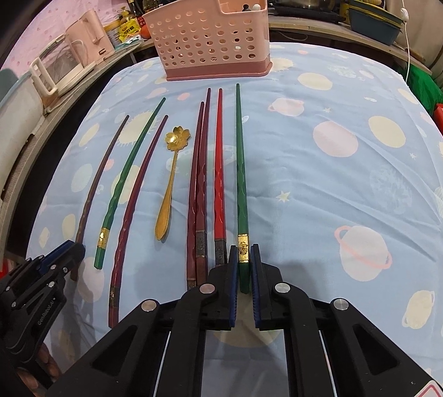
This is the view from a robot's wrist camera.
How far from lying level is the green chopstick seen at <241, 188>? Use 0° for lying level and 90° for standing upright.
1 degree
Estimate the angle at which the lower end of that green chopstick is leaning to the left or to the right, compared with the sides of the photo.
2 degrees to the right
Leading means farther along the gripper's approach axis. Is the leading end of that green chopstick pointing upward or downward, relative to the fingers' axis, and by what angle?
48 degrees upward
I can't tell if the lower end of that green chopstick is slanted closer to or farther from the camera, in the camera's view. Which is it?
Closer to the camera
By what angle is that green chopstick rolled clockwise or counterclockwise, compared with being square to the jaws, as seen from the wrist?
3 degrees counterclockwise
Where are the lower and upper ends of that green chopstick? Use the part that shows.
<245, 293> and <237, 83>
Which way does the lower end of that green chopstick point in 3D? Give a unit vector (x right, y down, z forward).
x=-0.02, y=0.87, z=-0.49
